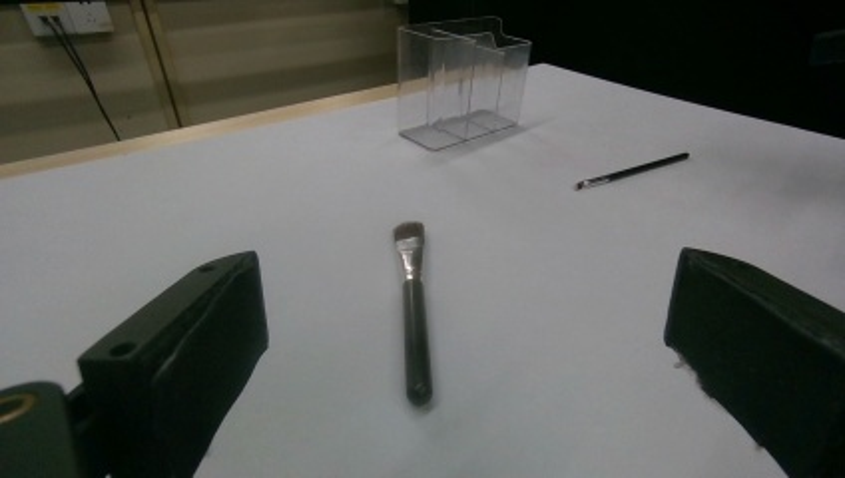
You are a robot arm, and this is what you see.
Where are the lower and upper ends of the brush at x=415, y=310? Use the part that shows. x=421, y=405 and x=409, y=222
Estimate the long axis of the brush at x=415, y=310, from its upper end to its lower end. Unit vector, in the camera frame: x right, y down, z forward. [0.06, 0.56, -0.83]
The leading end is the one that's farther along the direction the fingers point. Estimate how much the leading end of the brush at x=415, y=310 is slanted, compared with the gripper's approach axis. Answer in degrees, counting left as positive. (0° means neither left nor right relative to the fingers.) 4
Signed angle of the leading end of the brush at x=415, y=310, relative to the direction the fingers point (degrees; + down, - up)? -17
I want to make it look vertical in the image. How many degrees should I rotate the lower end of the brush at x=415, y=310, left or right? turn it 4 deg left
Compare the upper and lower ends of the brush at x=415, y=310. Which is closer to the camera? lower
